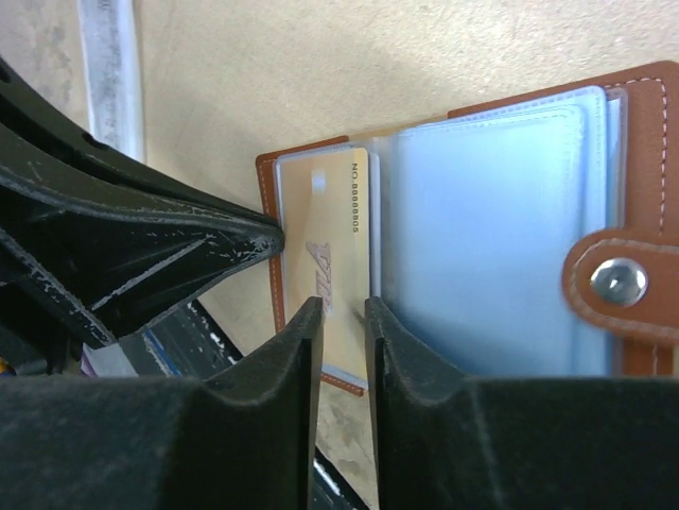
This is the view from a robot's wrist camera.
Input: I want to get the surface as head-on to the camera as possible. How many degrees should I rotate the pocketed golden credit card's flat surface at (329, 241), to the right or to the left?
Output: turn it to the right by 49 deg
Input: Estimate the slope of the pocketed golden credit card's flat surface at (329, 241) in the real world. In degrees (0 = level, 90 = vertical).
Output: 6 deg
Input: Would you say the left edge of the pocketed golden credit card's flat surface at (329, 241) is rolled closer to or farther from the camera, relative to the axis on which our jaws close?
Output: farther from the camera
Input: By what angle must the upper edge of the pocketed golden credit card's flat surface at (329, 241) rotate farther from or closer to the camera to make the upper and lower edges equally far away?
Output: turn it farther from the camera by 11 deg
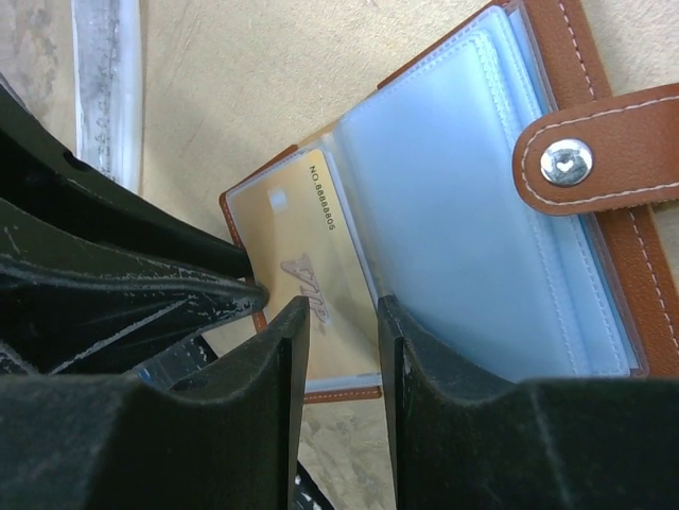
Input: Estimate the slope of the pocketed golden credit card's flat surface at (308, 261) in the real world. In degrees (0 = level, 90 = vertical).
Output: 2 deg
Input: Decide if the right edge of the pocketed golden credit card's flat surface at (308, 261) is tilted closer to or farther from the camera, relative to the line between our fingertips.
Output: closer to the camera
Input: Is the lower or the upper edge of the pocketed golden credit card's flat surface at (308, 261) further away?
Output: the lower edge
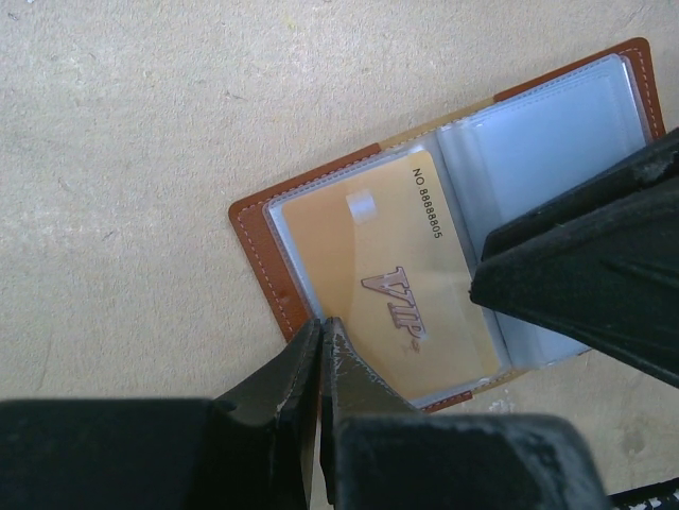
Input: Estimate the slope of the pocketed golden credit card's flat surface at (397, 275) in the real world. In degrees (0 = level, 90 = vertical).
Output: 11 deg
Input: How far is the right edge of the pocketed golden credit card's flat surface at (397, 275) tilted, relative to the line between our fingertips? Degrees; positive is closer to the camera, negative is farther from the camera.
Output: -3
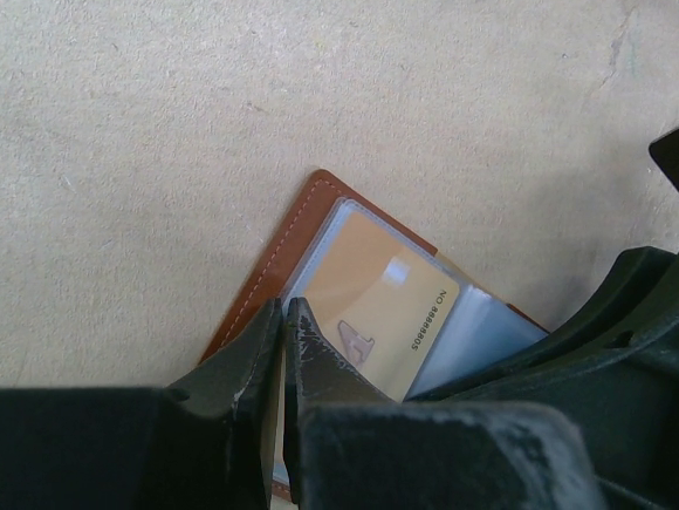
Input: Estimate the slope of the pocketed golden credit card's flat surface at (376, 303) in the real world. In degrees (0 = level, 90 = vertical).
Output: 5 deg
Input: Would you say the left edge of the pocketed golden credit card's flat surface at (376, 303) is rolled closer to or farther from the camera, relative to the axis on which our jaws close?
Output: closer to the camera
